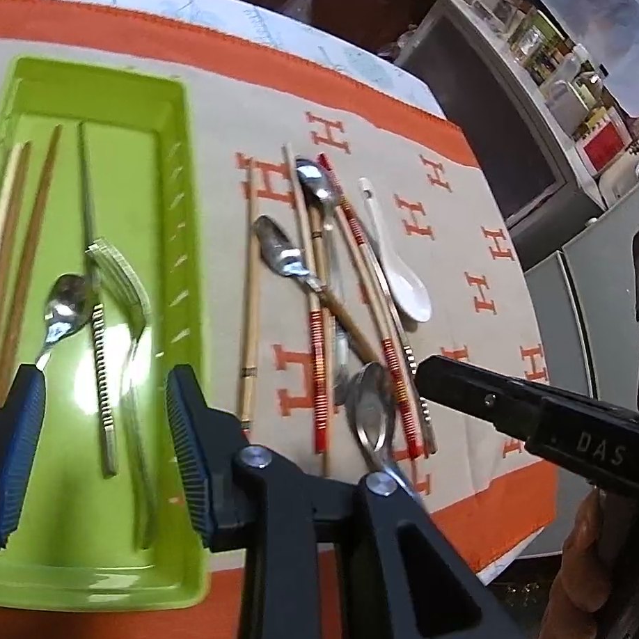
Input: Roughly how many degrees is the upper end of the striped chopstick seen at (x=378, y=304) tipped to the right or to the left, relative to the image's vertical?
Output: Left by 17°
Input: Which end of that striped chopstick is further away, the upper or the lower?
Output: Upper
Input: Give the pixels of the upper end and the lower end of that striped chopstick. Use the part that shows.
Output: (x=319, y=155) and (x=413, y=459)
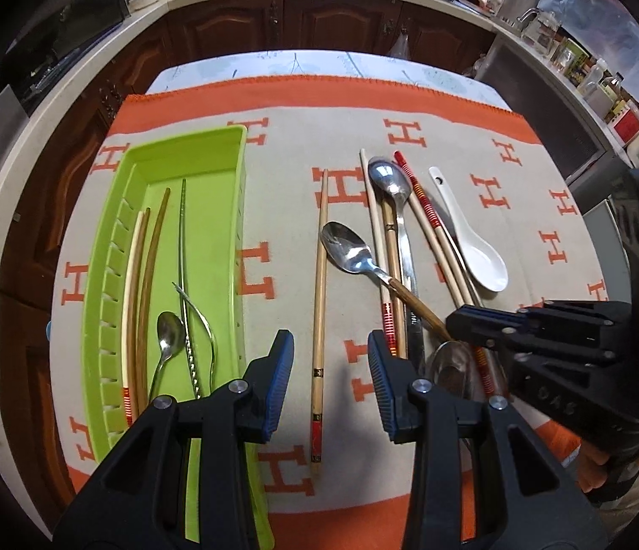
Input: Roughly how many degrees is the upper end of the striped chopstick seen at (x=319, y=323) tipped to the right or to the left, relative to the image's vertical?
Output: Right by 2°
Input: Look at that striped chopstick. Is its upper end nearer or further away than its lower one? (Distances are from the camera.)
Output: Further away
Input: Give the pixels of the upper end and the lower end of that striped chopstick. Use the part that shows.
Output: (x=325, y=169) and (x=315, y=474)
